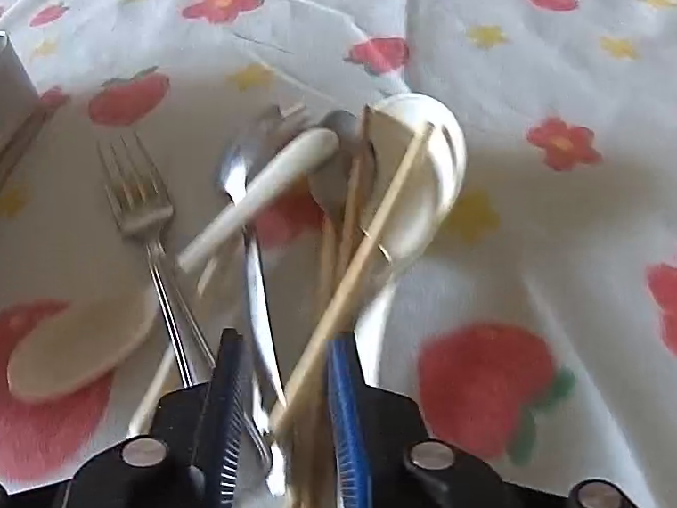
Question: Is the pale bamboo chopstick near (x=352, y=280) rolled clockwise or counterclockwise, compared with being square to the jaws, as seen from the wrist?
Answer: clockwise

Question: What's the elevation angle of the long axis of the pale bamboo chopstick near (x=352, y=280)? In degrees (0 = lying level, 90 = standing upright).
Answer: 9°

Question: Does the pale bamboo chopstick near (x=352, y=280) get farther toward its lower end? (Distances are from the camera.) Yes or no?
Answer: no

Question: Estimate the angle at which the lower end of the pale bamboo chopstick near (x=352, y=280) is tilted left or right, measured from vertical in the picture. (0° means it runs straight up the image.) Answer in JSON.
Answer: {"direction": "left", "degrees": 26}

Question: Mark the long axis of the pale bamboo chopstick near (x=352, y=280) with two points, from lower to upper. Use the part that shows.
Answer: (x=272, y=435) and (x=426, y=121)

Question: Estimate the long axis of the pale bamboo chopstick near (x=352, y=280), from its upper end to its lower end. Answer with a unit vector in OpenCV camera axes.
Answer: (-0.42, 0.83, -0.36)

